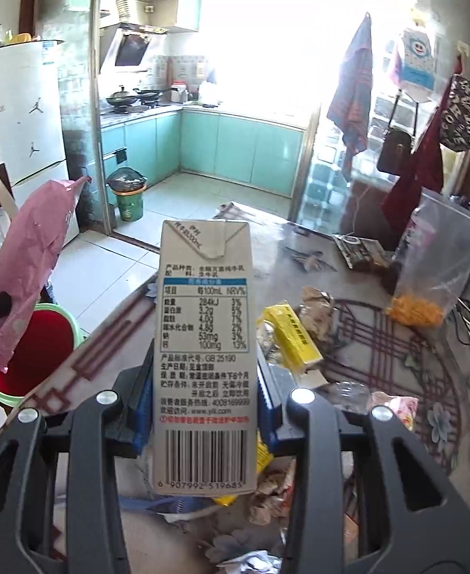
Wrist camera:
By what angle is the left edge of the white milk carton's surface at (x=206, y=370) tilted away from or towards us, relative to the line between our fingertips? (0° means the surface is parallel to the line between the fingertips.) Towards by 1 deg
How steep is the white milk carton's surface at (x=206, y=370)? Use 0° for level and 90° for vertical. 26 deg
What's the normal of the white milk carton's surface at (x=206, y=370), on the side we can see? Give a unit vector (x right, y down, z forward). (0.13, -0.33, -0.93)
